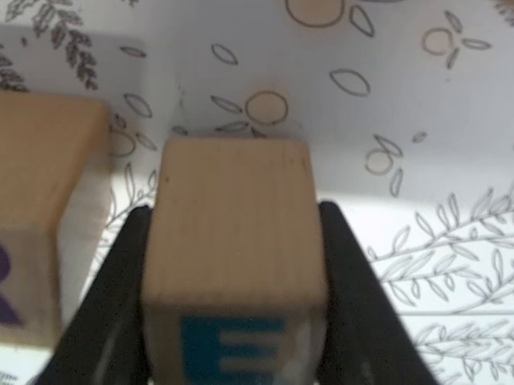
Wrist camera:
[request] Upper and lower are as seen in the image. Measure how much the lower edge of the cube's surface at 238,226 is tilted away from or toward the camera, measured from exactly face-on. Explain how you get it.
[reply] Normal (right, down, forward): [0.08, -0.58, -0.81]
Result: 32° toward the camera
